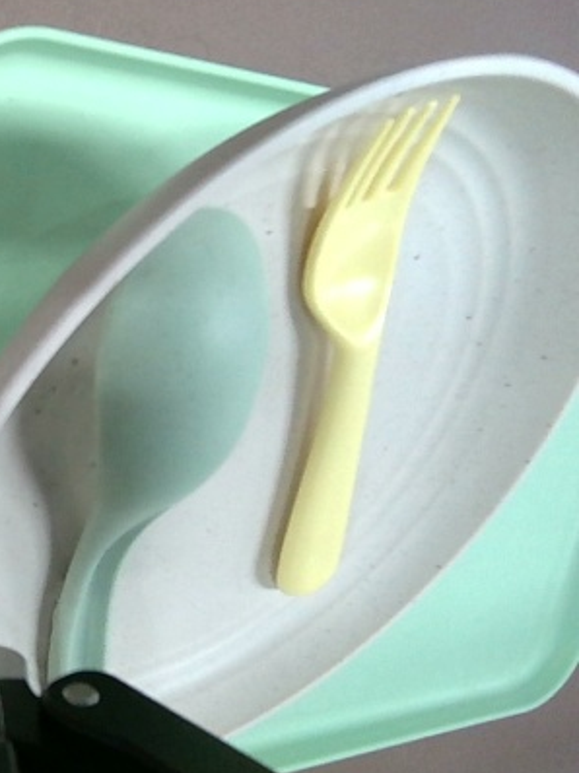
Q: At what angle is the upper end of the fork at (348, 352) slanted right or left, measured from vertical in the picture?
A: 8 deg right
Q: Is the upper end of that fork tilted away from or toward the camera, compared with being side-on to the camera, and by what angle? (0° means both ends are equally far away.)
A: 34 deg toward the camera
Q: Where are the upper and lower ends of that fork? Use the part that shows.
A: (383, 95) and (312, 600)
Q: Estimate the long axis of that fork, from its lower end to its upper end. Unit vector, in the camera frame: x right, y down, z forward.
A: (0.08, -0.83, -0.55)
